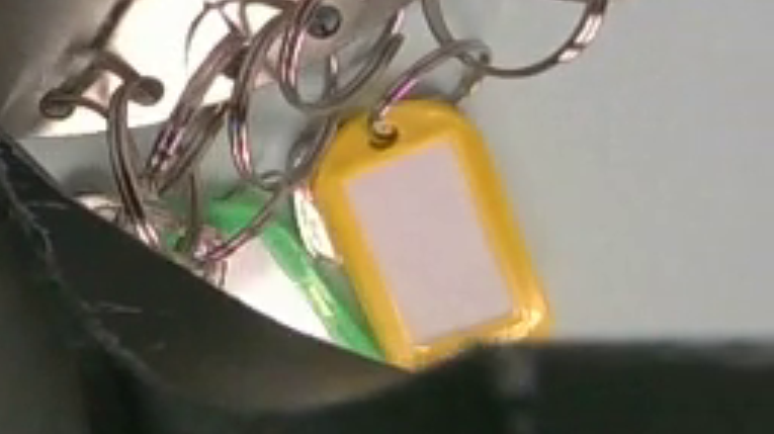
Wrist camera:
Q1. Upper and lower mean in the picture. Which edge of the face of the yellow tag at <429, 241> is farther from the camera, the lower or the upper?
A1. the lower edge

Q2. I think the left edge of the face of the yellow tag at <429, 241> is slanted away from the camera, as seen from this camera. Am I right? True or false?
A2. false

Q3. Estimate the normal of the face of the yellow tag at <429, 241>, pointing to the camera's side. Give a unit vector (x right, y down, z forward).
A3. (0.41, 0.43, -0.80)

